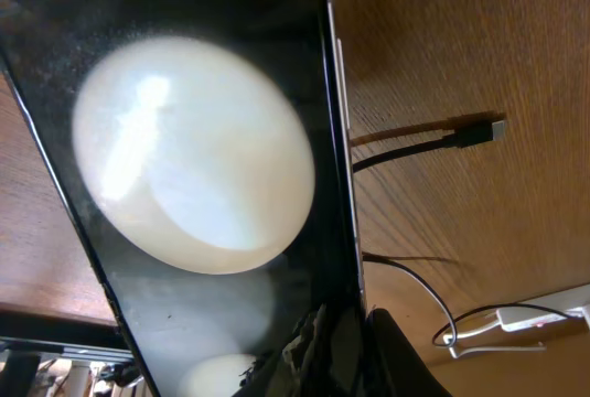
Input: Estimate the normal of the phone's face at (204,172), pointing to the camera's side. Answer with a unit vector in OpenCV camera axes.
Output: [-0.16, 0.46, -0.87]
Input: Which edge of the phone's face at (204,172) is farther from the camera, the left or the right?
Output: the left edge
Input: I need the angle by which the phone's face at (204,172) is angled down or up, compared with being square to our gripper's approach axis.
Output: 2 degrees down
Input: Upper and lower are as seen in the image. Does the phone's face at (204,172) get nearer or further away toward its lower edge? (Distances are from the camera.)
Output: further away
